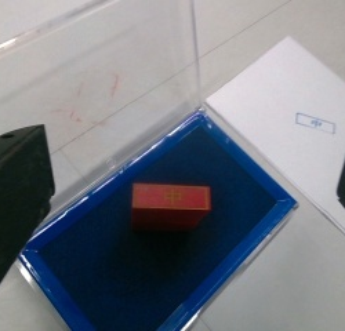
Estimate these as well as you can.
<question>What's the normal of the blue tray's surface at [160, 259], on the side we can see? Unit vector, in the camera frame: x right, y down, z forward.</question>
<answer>[0.11, -0.38, -0.92]</answer>
